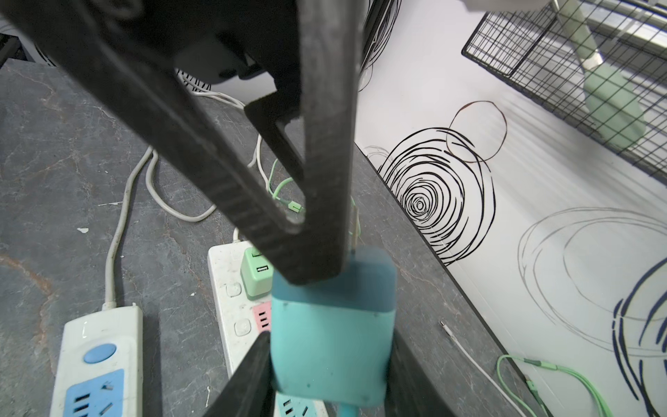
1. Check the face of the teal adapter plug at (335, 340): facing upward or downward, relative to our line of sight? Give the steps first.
Normal (right, down, forward): x=-0.01, y=0.09, z=-1.00
Result: downward
